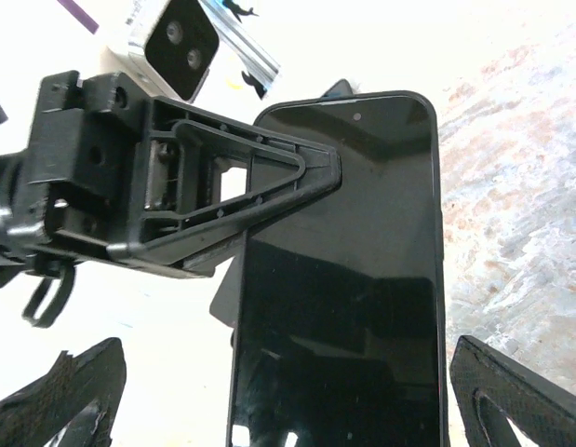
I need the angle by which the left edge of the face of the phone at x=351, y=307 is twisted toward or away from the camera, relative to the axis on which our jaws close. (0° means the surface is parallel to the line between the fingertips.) away from the camera by 17 deg
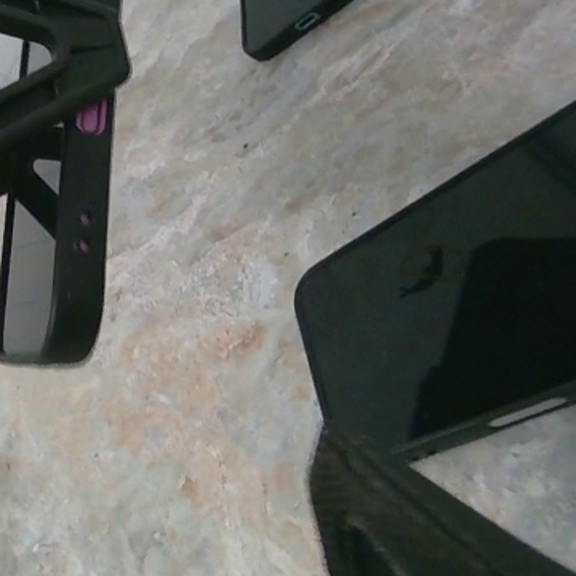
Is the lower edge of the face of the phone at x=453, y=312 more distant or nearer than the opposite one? nearer
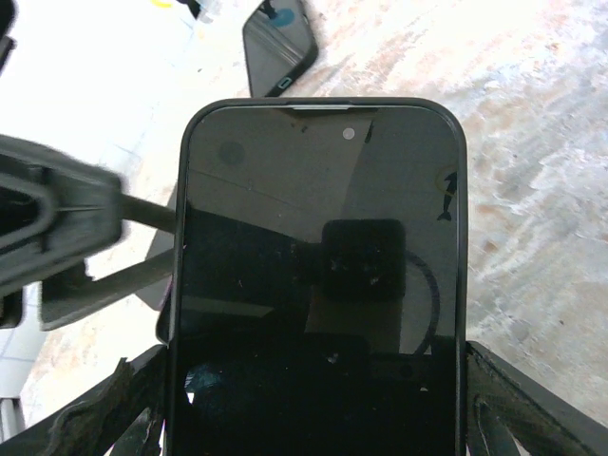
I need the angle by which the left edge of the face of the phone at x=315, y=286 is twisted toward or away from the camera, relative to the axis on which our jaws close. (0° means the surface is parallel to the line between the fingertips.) away from the camera by 4 deg
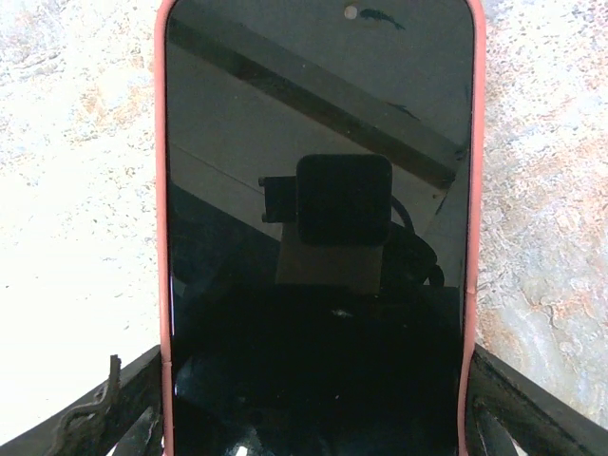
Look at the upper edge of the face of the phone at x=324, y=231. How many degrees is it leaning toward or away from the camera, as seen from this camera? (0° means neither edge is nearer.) toward the camera by 2 deg
